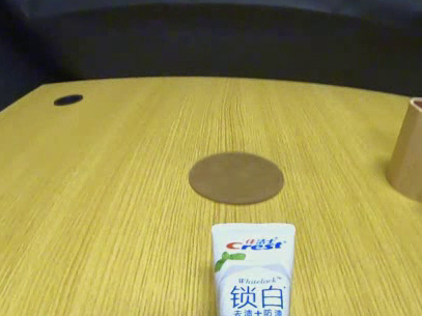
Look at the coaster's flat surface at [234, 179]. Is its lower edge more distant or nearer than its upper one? Nearer
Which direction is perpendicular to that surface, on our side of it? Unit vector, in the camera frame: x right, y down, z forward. x=-0.03, y=-0.86, z=-0.50
